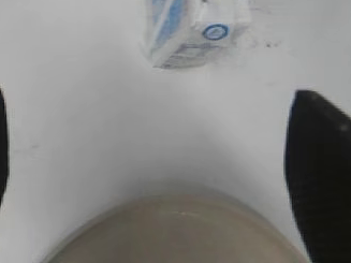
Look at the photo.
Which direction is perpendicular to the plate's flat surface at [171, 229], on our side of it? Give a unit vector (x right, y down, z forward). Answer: [0.23, -0.16, -0.96]
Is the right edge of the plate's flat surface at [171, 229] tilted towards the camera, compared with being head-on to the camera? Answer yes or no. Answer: no
